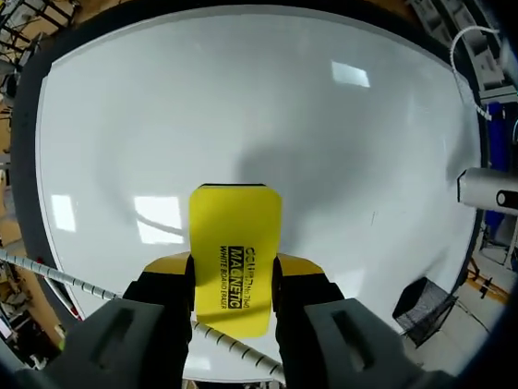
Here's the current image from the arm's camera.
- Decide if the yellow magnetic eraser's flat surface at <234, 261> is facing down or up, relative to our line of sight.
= down
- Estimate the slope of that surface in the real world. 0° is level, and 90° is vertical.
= 6°
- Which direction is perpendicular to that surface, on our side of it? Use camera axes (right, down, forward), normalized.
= x=0.11, y=0.07, z=-0.99
